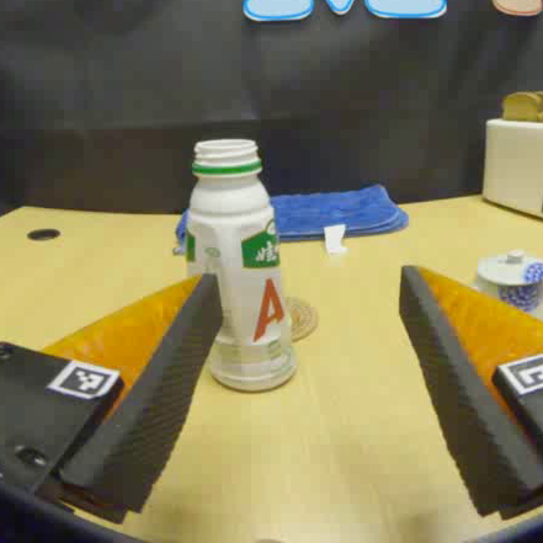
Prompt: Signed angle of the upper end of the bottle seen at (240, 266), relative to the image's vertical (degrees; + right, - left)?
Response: -10

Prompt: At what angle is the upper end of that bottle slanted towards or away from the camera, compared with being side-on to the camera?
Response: 29 degrees towards the camera

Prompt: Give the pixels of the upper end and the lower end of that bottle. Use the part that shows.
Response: (223, 139) and (265, 390)

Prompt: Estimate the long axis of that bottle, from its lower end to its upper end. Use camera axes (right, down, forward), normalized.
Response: [-0.10, -0.89, -0.44]

